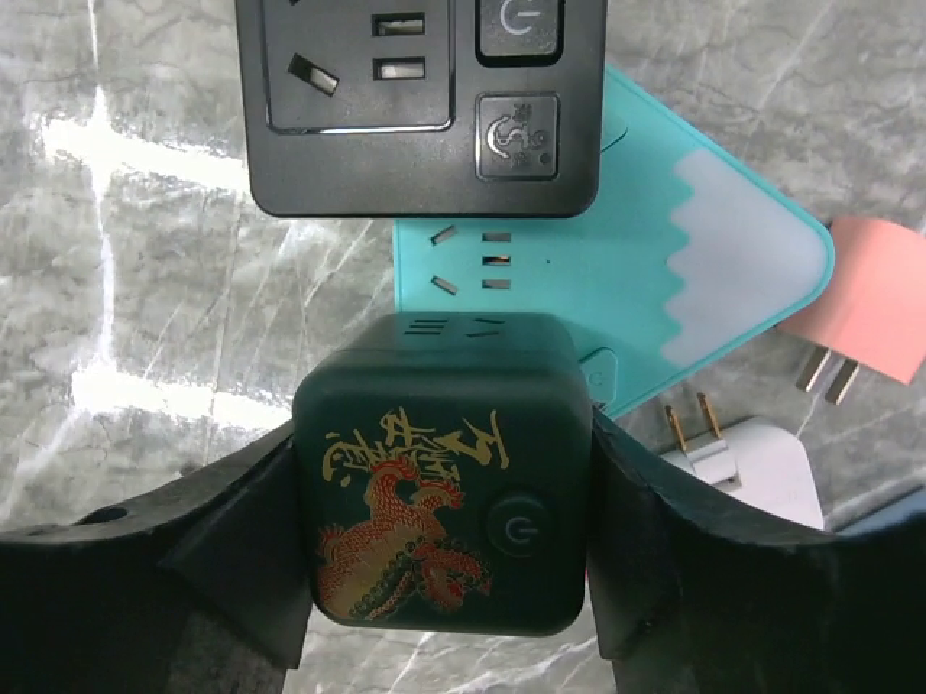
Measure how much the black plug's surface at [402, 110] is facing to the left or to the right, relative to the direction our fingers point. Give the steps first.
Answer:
Normal (right, down, forward): x=-0.08, y=0.21, z=-0.97
Fingers: x=0.02, y=-0.77, z=0.64
Result: 4° to the left
